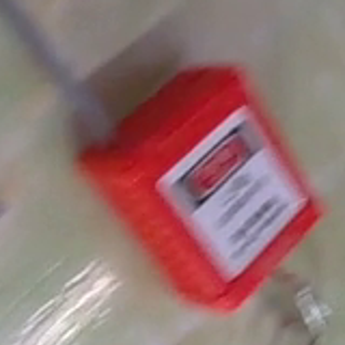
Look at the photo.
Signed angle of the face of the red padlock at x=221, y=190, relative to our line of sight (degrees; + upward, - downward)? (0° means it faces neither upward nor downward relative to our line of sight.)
-2
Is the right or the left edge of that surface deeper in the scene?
Right
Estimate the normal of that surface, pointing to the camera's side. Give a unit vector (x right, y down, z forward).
[0.54, 0.02, -0.84]
